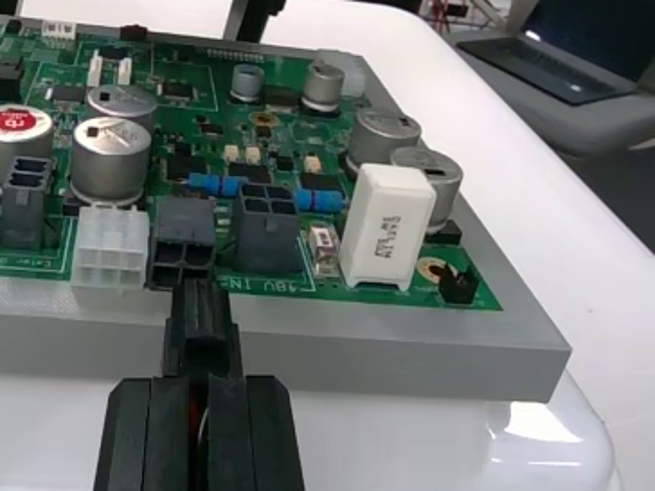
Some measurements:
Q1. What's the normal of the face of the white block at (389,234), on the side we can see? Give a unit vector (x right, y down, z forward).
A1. (0.14, 0.56, -0.82)

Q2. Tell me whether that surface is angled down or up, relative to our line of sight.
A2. Down

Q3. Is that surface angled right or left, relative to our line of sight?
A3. Right

